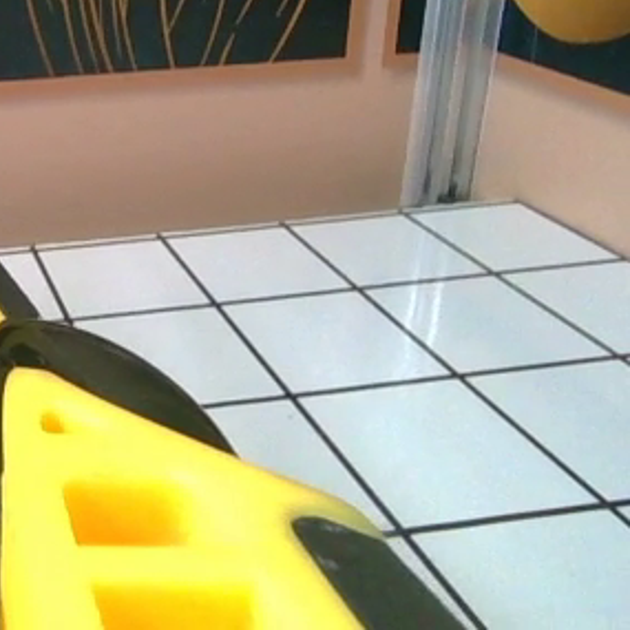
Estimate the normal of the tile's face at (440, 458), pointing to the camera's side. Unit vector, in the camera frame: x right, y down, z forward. (0.12, -0.86, -0.50)
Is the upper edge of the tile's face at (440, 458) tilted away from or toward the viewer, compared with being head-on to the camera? away from the viewer
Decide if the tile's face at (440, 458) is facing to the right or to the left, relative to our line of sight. to the right
